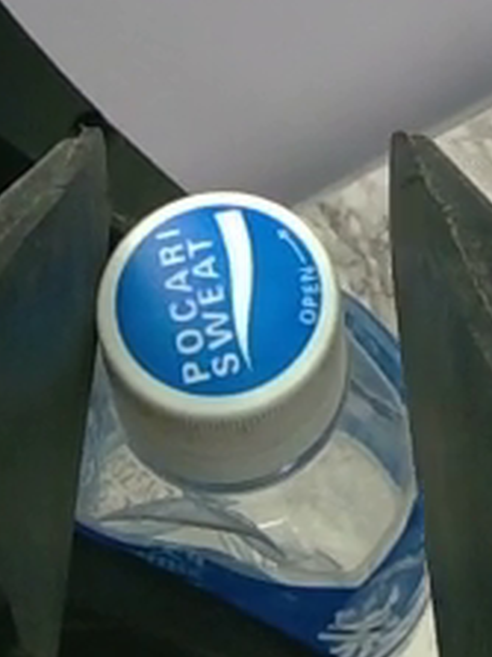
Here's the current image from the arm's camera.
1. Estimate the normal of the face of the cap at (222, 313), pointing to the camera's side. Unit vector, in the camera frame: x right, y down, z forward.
(-0.02, -0.39, -0.92)
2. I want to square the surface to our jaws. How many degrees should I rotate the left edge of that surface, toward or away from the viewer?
turn it 2 deg away from the viewer
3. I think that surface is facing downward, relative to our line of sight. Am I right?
no
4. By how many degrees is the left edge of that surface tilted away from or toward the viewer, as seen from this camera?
2 deg away
